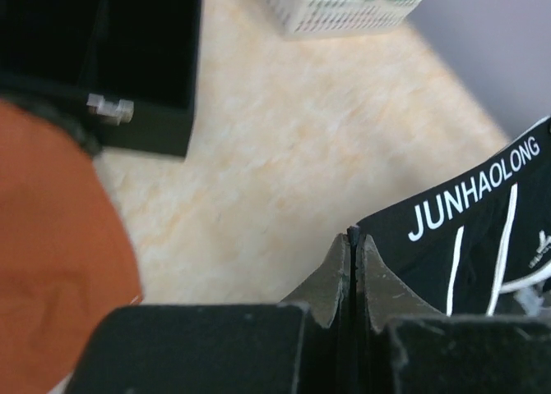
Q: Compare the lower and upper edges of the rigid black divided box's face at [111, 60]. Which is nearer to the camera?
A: The lower edge
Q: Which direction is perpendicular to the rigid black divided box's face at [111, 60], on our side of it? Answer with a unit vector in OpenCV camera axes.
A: (0.32, -0.41, -0.85)
